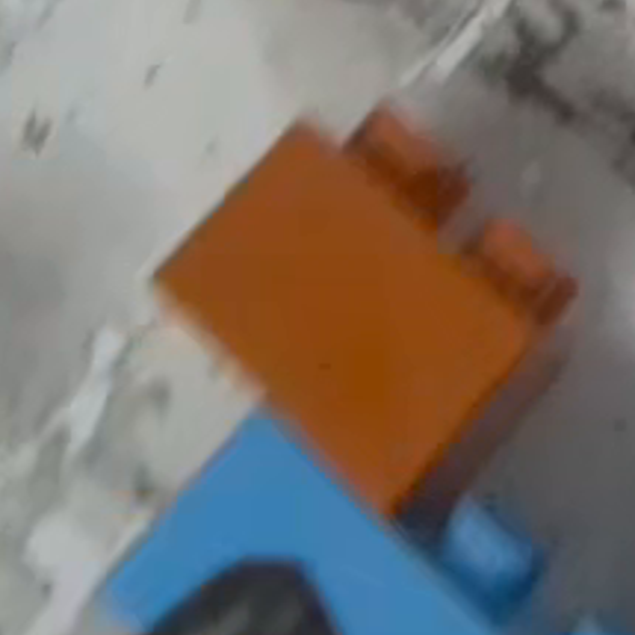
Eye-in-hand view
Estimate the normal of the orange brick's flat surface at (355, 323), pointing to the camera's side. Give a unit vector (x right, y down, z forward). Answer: [-0.18, -0.09, -0.98]
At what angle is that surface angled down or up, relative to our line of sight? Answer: 5° up.
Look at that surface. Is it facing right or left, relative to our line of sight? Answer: Left.
